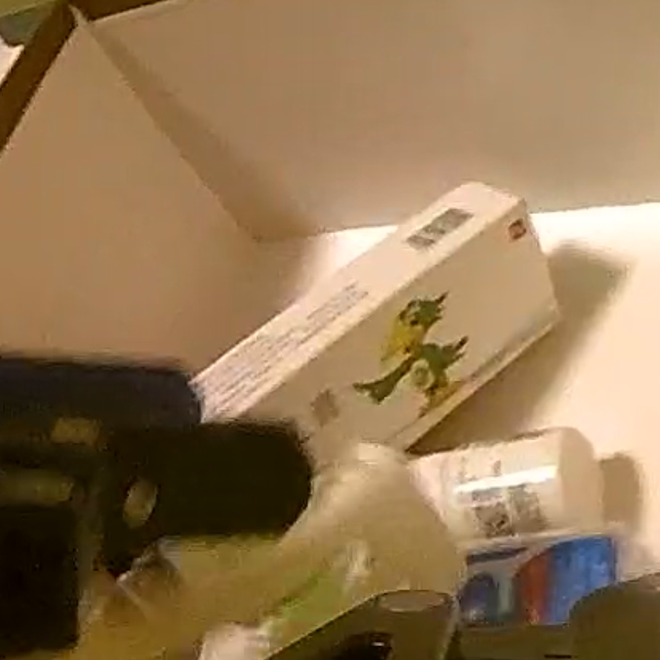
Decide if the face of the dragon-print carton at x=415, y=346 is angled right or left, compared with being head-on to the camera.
right
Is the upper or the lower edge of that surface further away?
the lower edge
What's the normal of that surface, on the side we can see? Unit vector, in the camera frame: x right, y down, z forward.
x=0.49, y=0.24, z=-0.84
